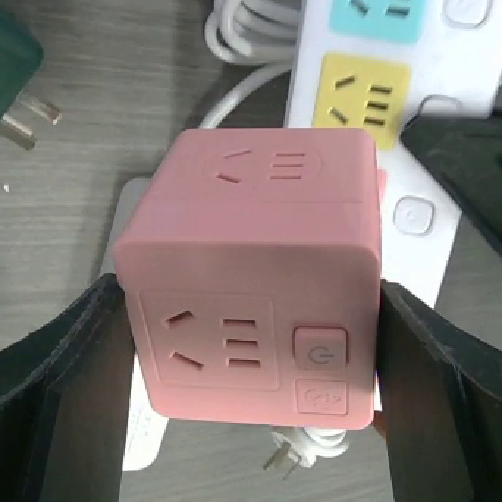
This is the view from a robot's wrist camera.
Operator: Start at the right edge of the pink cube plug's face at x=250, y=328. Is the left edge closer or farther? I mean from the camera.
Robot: Farther
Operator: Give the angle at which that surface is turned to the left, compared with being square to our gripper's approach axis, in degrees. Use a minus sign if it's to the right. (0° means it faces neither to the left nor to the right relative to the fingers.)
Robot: 9
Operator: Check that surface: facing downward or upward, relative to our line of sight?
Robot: Downward
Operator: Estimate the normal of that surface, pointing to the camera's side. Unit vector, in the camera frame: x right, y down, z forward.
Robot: x=-0.17, y=0.55, z=-0.82
